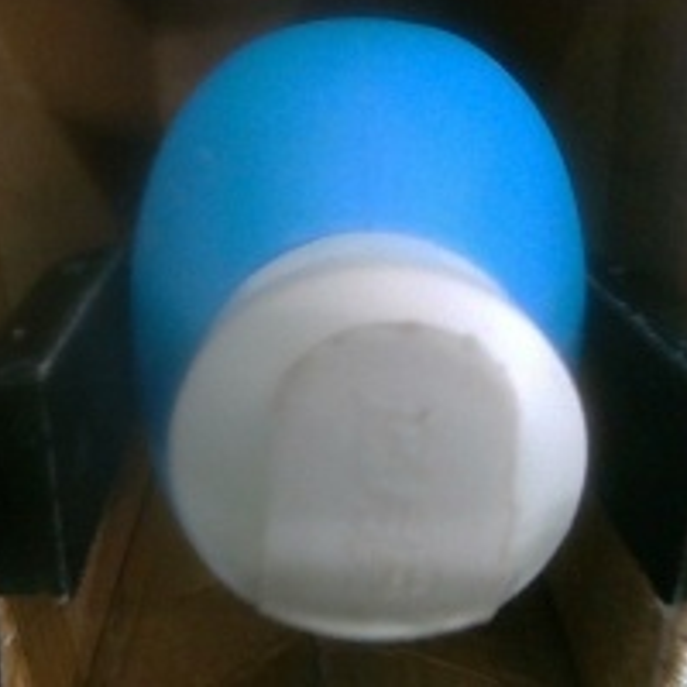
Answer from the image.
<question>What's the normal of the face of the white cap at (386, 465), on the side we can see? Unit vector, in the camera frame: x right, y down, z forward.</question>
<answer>[0.05, 0.27, -0.96]</answer>
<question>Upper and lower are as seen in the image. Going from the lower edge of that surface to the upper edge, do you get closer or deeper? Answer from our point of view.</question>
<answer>closer</answer>
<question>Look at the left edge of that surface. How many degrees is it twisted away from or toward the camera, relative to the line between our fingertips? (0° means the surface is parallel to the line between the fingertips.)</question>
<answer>3 deg away from the camera</answer>
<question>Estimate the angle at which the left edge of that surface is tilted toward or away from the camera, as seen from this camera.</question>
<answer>6 deg toward the camera</answer>
